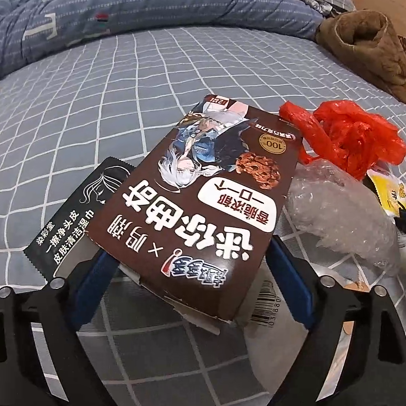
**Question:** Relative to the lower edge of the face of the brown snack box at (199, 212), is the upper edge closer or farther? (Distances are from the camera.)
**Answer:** farther

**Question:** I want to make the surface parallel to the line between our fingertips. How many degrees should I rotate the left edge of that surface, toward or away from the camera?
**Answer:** turn it toward the camera by 1°

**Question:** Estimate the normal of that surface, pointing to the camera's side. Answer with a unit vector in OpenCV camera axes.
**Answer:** x=0.04, y=-0.47, z=-0.88

